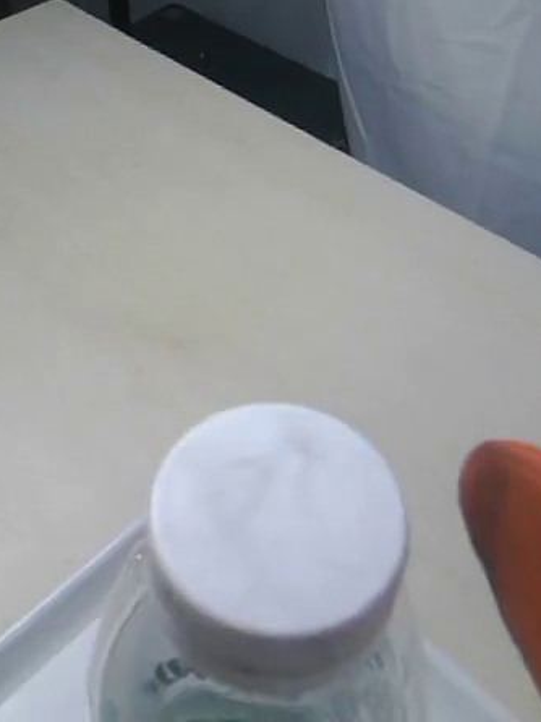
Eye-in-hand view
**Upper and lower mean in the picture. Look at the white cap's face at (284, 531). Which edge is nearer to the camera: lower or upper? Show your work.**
Normal (right, down, forward): (-0.04, -0.63, -0.77)
Result: The lower edge.

